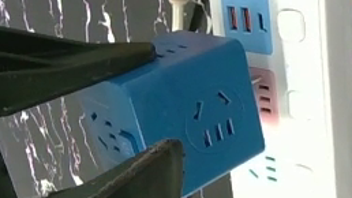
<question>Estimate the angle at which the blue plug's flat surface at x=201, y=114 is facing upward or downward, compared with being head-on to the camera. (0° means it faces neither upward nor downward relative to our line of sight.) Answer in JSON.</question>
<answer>{"direction": "down", "degrees": 11}</answer>
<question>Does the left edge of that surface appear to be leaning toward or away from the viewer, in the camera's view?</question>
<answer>toward</answer>
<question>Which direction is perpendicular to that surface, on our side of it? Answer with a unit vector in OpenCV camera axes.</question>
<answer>[0.50, 0.15, -0.85]</answer>
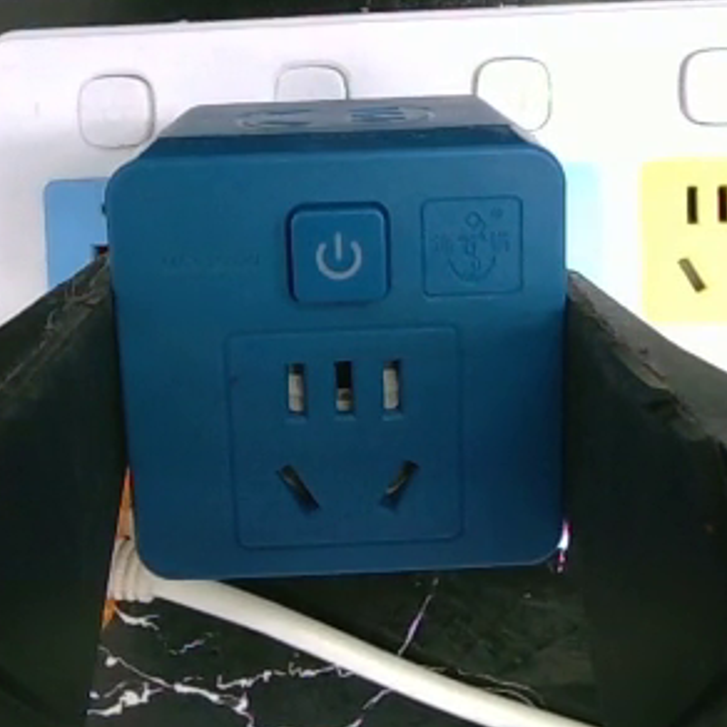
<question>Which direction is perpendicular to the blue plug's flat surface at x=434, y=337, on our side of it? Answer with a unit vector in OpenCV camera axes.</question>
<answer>[0.03, 0.33, -0.94]</answer>
